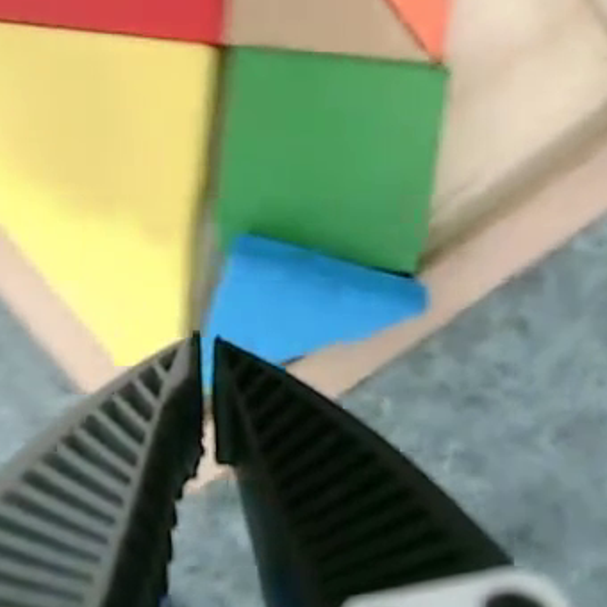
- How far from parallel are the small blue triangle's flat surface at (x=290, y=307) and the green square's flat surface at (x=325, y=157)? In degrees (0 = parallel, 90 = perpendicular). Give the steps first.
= Normal (right, down, forward): [-0.10, 0.46, -0.88]
Other normal: [-0.10, 0.31, -0.95]
Result: 9°
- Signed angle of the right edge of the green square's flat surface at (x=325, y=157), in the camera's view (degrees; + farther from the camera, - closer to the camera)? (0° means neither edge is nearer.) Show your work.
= Normal (right, down, forward): [-0.10, 0.31, -0.95]
Result: -4
